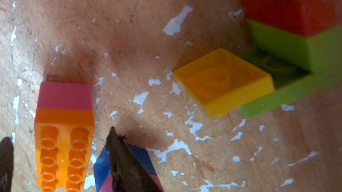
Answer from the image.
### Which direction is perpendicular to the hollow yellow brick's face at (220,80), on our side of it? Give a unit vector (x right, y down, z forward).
[-0.25, -0.66, -0.71]

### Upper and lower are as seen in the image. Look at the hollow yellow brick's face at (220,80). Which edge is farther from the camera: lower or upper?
the upper edge

